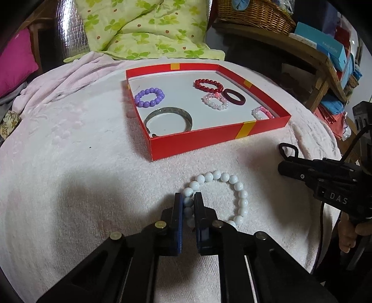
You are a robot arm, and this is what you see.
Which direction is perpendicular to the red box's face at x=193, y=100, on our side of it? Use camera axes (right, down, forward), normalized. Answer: x=0.10, y=-0.65, z=-0.76
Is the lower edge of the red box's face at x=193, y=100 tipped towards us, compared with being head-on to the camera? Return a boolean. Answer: true
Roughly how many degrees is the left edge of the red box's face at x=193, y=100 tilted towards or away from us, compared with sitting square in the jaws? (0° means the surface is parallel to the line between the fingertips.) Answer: 5 degrees towards
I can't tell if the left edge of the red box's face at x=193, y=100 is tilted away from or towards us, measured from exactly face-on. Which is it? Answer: towards
